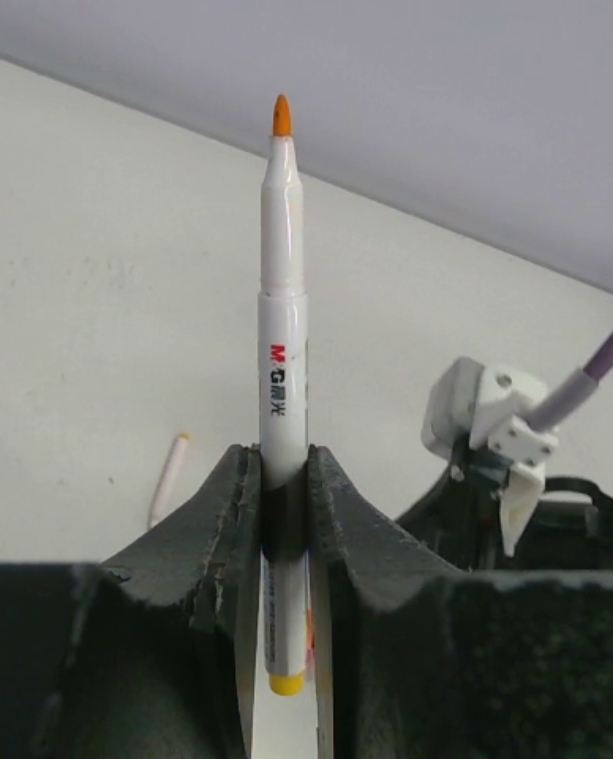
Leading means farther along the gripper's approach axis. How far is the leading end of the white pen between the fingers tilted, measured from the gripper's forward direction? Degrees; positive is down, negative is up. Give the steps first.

Ends: upper (281,95); lower (283,695)
Axis, lower to upper (right, down, forward): x=0.01, y=-0.98, z=-0.21
Fingers: x=-0.01, y=-0.76, z=0.65
Result: -53

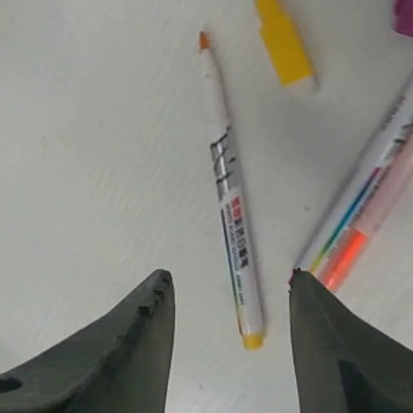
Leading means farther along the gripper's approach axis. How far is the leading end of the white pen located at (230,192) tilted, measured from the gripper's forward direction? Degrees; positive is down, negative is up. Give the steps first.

Ends: upper (204,31); lower (256,349)
Axis, lower to upper (right, down, forward): x=-0.17, y=-0.98, z=-0.13
Fingers: x=0.04, y=-0.76, z=0.65
Result: -49

